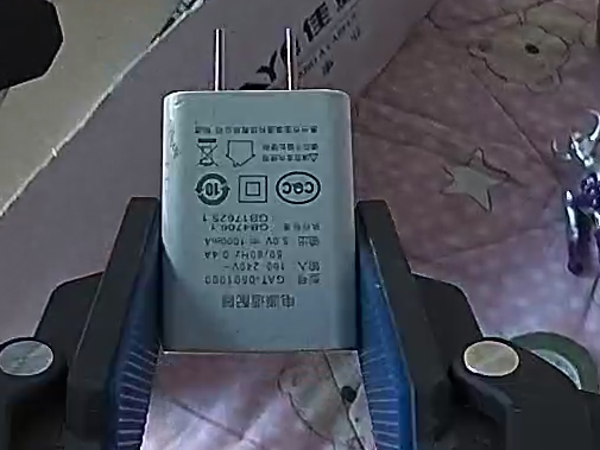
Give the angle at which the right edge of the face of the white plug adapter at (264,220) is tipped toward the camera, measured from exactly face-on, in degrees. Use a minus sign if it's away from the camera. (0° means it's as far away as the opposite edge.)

0

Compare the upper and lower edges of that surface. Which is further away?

the upper edge

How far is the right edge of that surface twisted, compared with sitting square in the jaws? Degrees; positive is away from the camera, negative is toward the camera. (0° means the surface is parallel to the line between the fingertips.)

-1

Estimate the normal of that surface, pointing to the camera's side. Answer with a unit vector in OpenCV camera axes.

(0.04, -0.14, -0.99)

